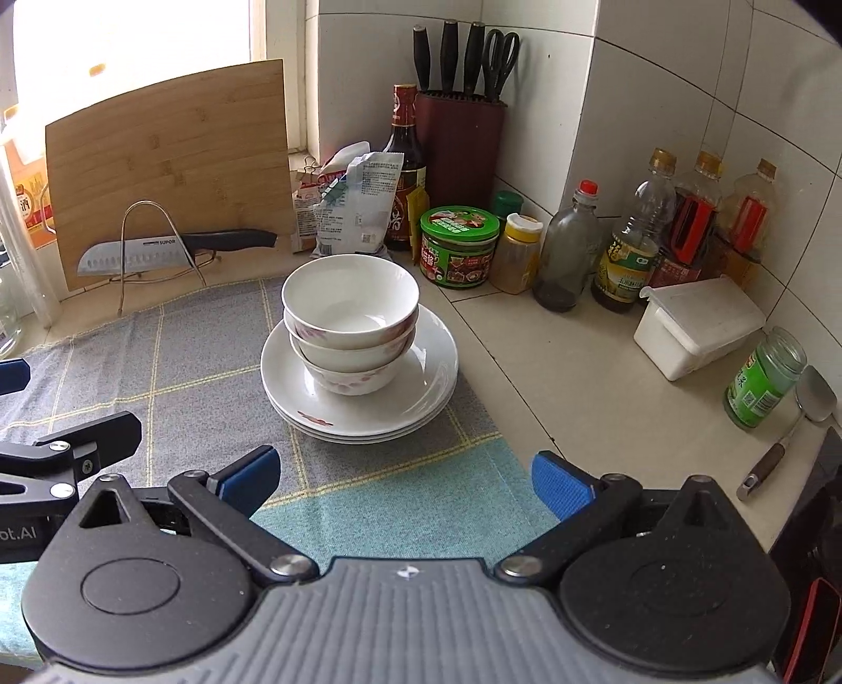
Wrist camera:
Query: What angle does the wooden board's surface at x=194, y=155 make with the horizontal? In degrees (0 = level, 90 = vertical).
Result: 71°
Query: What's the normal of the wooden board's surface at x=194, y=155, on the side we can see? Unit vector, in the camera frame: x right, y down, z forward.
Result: x=0.40, y=0.38, z=-0.84
